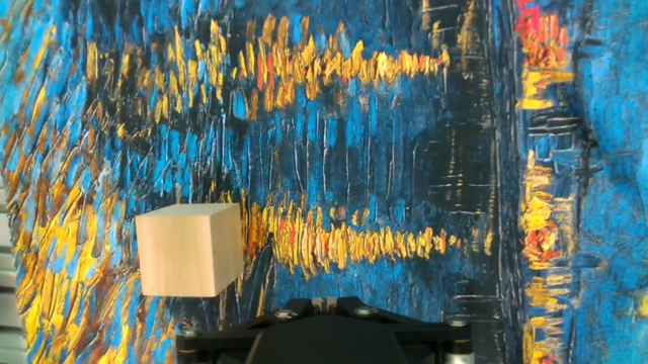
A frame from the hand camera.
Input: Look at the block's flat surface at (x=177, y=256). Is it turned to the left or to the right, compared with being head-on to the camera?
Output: To the left
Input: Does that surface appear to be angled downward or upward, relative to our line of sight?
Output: Downward
